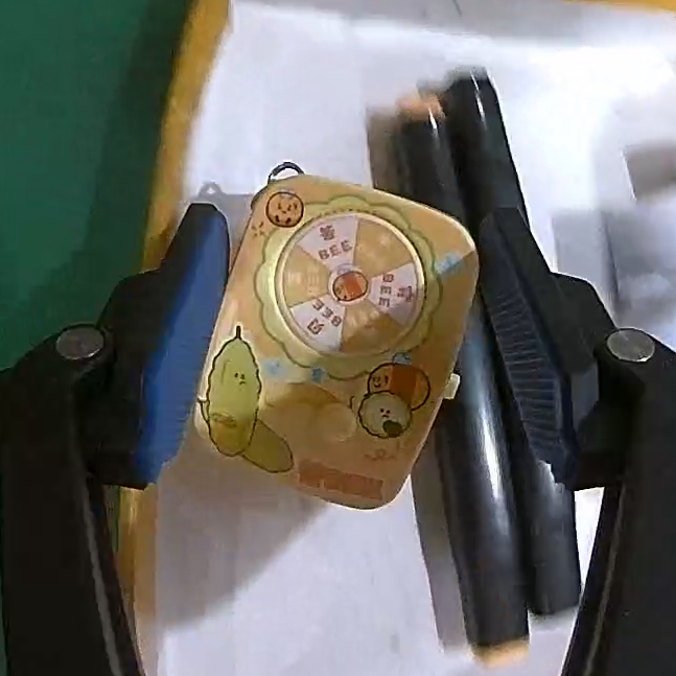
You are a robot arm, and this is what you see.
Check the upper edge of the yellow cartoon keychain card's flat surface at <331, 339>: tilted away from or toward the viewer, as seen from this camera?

away from the viewer

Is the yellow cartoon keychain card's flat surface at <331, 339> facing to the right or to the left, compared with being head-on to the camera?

to the left

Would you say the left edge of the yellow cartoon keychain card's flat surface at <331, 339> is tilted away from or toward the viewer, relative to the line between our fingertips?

away from the viewer

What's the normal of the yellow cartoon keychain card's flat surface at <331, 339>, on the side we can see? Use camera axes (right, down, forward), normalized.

(-0.22, -0.18, -0.96)

